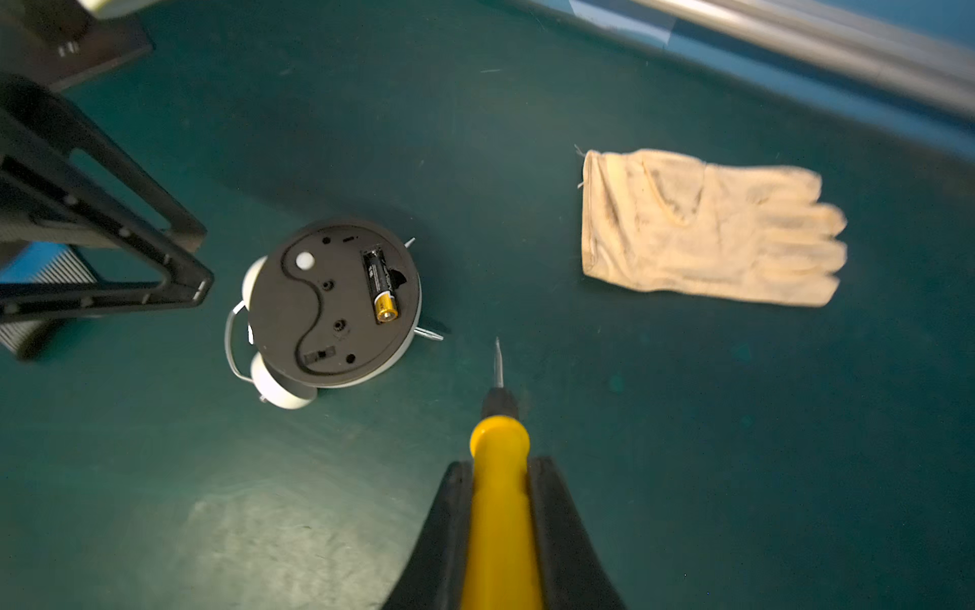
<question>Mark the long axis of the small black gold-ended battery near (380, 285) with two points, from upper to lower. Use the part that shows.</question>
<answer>(370, 248) and (389, 321)</answer>
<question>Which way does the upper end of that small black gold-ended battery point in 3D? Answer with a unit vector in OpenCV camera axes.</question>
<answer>[-0.35, -0.88, 0.33]</answer>
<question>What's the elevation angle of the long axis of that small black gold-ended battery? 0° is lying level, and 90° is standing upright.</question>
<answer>3°</answer>
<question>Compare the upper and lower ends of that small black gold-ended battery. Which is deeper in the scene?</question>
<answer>upper</answer>
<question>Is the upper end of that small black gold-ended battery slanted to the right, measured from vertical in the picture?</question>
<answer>no</answer>
